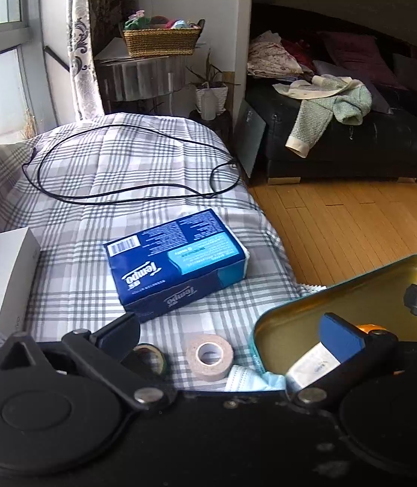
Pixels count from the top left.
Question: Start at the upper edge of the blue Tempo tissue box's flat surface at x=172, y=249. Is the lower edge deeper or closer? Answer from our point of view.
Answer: closer

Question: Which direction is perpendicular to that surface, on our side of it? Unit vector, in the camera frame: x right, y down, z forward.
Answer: (-0.01, -0.67, -0.74)

